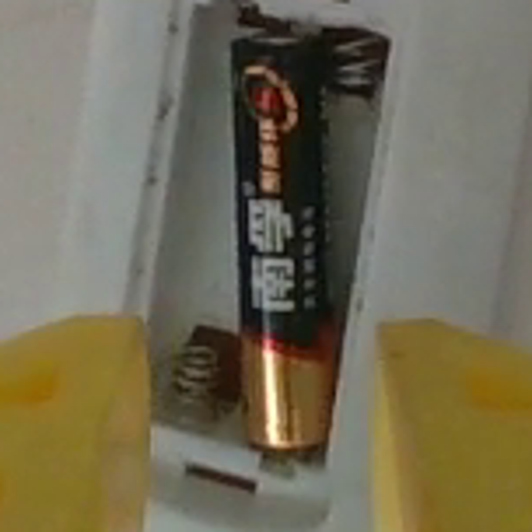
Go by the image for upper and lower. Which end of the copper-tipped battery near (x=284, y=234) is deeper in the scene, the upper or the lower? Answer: lower
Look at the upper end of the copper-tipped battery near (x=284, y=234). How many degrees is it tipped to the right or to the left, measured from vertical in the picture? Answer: 2° left
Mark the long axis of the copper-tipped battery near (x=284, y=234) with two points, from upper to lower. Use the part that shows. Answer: (x=275, y=29) and (x=293, y=453)
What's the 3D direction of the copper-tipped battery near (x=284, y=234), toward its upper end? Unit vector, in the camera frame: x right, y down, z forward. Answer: (-0.04, -0.97, -0.24)
